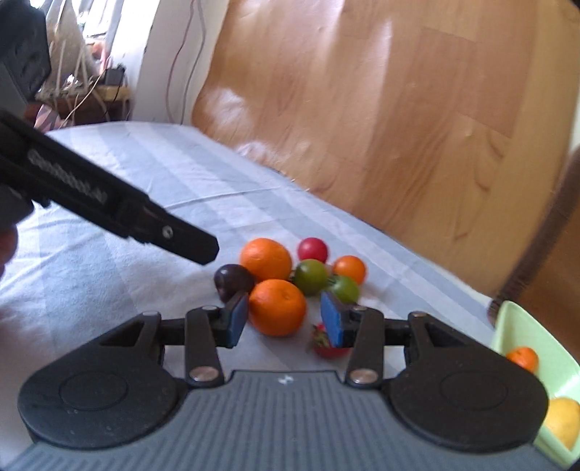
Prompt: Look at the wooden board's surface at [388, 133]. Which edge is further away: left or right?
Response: left

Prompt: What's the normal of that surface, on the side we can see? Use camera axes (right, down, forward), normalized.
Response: (-0.61, 0.21, -0.76)

